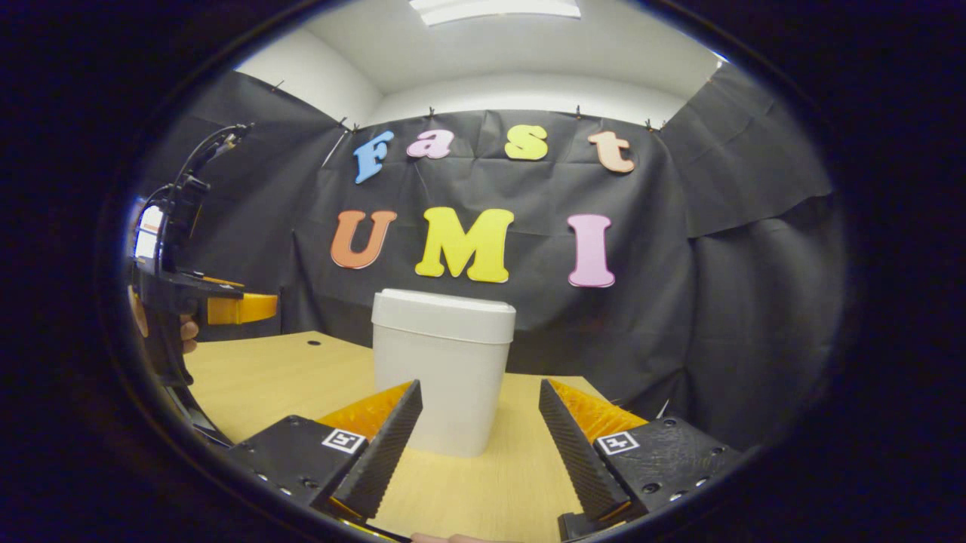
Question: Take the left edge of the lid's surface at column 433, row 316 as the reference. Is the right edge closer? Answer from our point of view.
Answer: Yes

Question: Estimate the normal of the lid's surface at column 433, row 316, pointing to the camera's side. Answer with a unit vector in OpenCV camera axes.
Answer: [-0.11, -0.14, -0.98]

